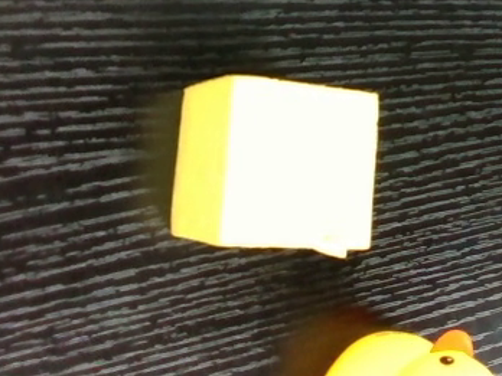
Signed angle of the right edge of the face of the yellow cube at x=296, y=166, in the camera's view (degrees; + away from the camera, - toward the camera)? 22
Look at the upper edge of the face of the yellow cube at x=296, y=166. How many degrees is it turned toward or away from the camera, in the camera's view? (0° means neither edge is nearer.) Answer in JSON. {"direction": "away", "degrees": 3}
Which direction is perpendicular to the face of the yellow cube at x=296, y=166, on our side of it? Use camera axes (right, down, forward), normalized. [0.33, -0.02, -0.94]
